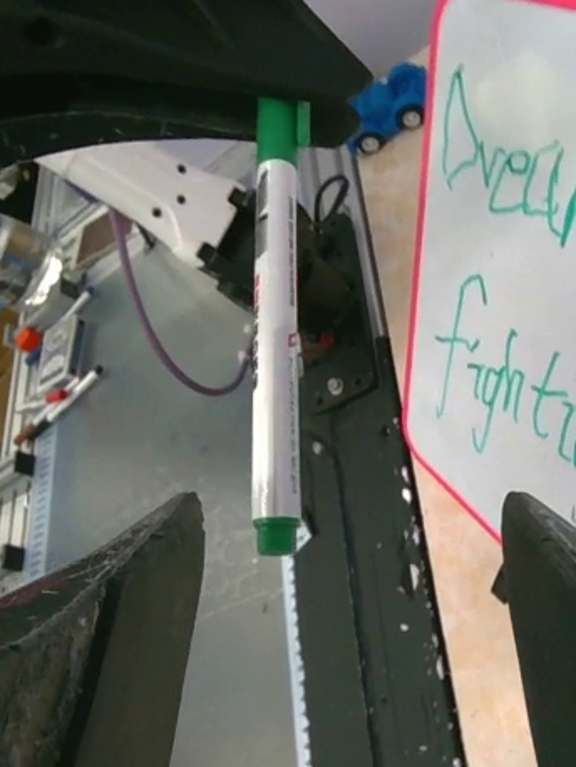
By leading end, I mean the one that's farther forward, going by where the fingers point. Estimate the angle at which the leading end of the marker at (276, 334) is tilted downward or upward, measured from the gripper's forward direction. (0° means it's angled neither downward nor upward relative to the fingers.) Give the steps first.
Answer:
Ends: upper (276, 100); lower (276, 555)
Axis, lower to upper (right, down, forward): [0.00, -0.93, 0.37]
Fingers: [0.08, -0.74, 0.67]
Result: 20° upward
